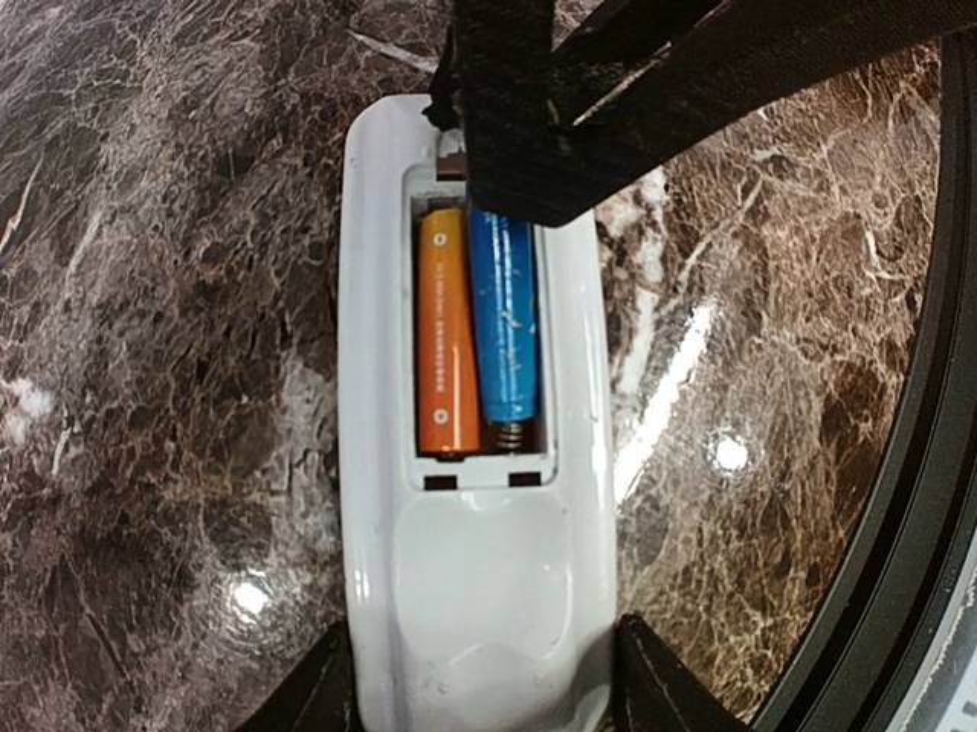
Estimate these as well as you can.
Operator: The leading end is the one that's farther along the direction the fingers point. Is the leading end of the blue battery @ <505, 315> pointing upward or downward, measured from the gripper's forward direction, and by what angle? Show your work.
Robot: Ends: upper <500, 206>; lower <509, 424>
Axis, lower to upper (right, down, forward): [-0.03, -1.00, 0.04]
Fingers: [-0.02, -0.40, 0.92]
Result: 64° up
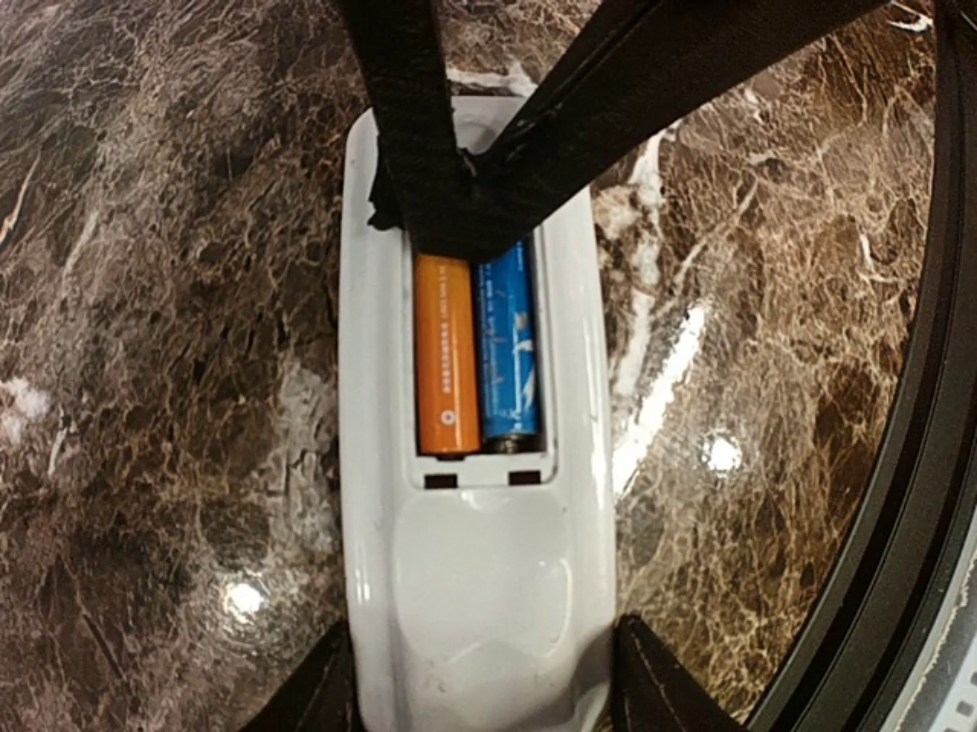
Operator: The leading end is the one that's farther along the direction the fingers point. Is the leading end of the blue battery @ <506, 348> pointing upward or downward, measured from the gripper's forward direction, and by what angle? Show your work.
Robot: Ends: upper <499, 244>; lower <512, 452>
Axis, lower to upper (right, down, forward): [-0.06, -0.99, 0.15]
Fingers: [-0.02, -0.40, 0.92]
Result: 58° up
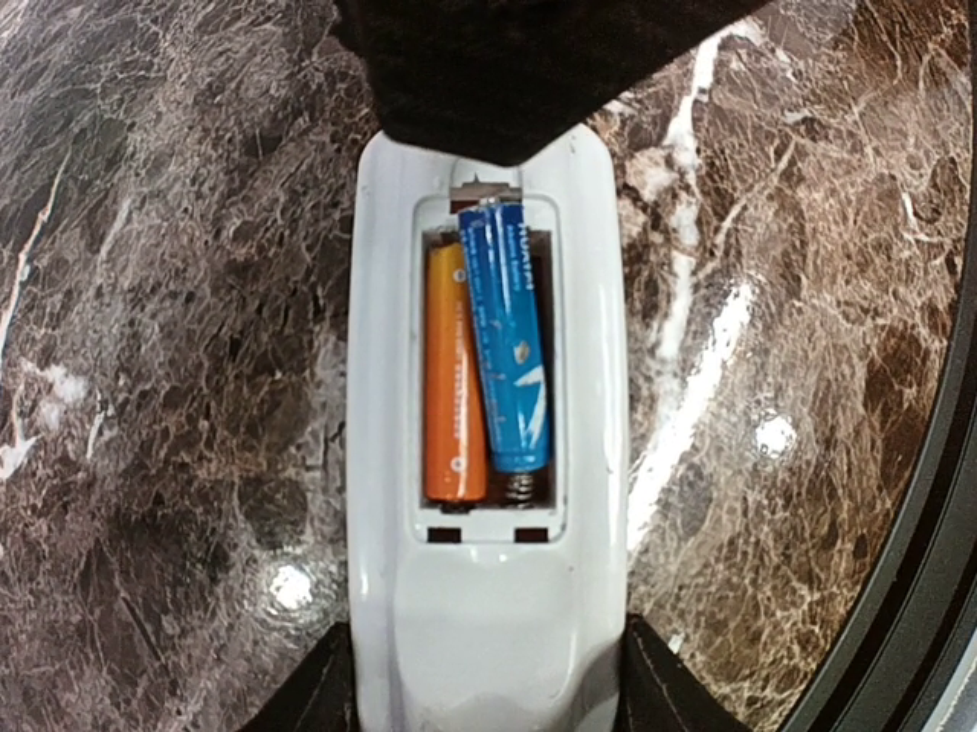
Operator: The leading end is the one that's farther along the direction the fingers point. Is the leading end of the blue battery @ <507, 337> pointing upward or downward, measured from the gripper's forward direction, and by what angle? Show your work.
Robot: Ends: upper <489, 203>; lower <523, 472>
Axis, lower to upper (right, down, forward): [-0.13, -0.99, -0.08]
Fingers: [-0.02, -0.40, 0.92]
Result: 71° up
